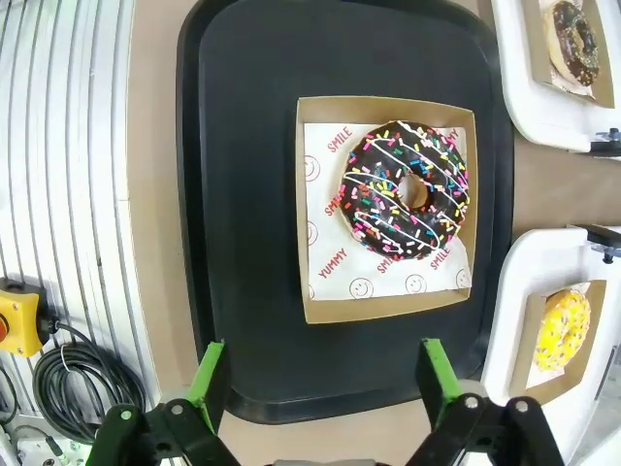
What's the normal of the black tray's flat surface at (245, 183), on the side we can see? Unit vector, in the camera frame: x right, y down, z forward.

[0.20, 0.16, -0.97]

